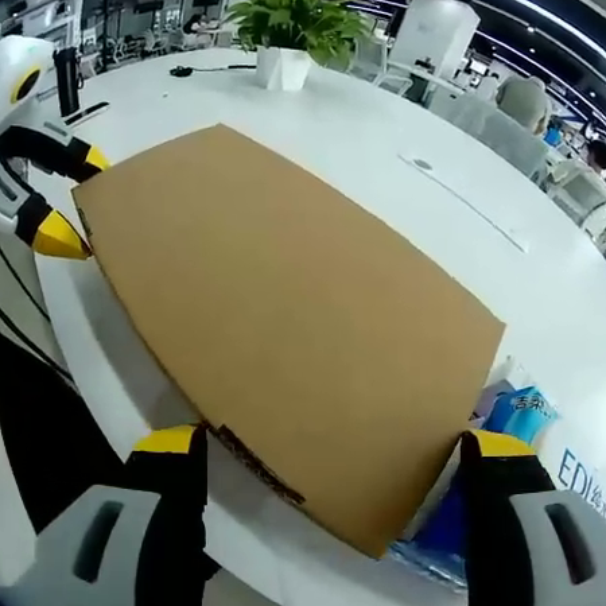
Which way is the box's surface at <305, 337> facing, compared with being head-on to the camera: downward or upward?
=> Up
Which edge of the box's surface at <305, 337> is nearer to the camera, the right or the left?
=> Left
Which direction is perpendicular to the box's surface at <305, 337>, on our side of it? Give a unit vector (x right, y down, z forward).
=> (0.13, -0.55, -0.83)
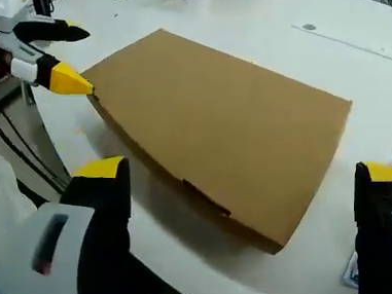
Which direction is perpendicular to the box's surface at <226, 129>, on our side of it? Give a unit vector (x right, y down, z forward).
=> (-0.15, -0.55, -0.82)
